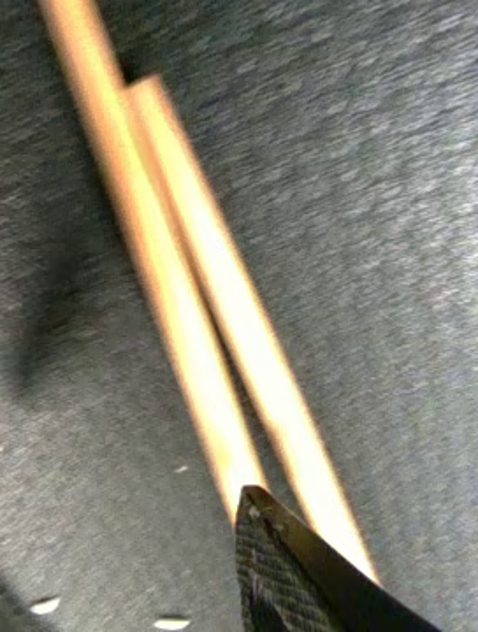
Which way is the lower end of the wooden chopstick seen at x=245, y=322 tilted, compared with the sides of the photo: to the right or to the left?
right
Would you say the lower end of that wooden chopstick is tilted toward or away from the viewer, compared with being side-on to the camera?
away
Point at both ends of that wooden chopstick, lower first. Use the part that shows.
x=357, y=585 and x=140, y=81
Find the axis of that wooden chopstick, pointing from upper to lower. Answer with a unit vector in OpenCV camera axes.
x=0.33, y=0.77, z=0.55
